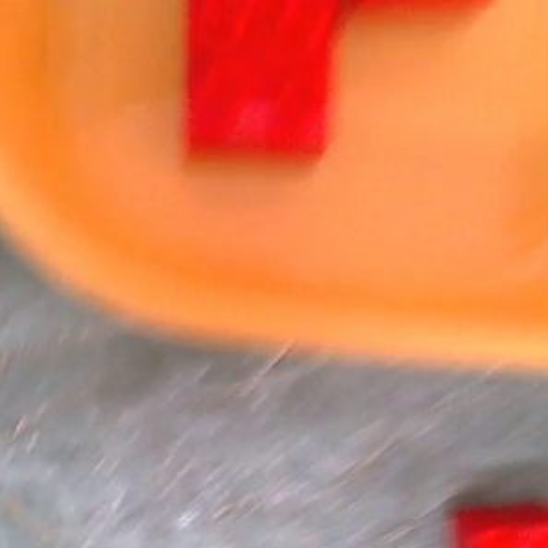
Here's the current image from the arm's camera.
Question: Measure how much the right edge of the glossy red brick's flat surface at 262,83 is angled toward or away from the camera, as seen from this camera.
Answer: 8° away.

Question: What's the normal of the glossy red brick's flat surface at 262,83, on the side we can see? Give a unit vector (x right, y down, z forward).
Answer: x=0.15, y=-0.01, z=-0.99

